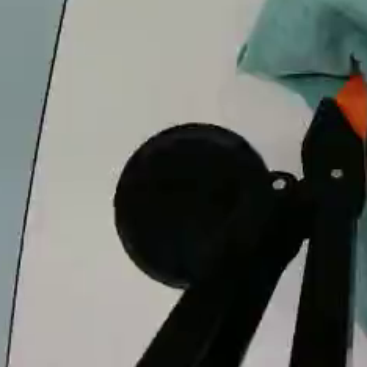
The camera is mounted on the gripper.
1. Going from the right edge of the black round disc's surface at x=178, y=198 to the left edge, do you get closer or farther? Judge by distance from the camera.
Farther.
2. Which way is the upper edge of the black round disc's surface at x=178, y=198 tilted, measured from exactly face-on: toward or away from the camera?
Toward.
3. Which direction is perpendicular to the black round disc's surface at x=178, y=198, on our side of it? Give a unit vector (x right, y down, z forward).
(-0.47, 0.28, -0.84)
